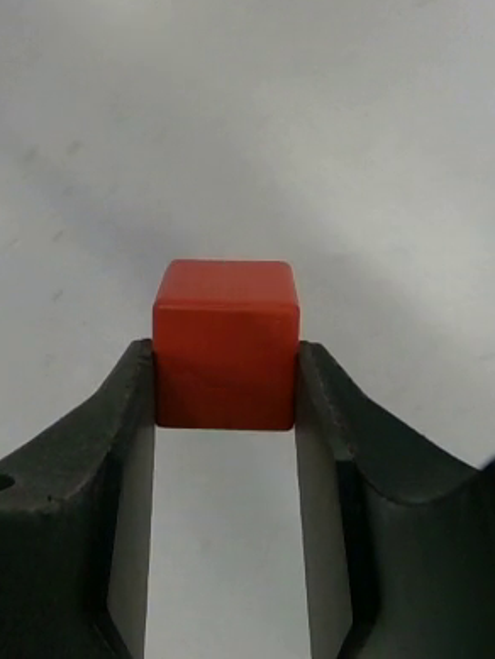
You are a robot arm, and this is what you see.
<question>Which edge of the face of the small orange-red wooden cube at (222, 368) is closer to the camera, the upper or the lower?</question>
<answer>upper</answer>
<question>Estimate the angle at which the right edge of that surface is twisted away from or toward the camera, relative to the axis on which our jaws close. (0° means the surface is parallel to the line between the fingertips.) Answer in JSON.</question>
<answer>{"direction": "toward", "degrees": 1}</answer>
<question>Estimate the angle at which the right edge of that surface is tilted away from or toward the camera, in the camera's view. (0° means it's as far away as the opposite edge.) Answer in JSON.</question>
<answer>{"direction": "toward", "degrees": 3}</answer>
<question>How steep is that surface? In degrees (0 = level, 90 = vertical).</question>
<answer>13°</answer>
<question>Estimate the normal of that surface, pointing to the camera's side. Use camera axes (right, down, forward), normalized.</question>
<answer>x=-0.01, y=0.36, z=-0.93</answer>
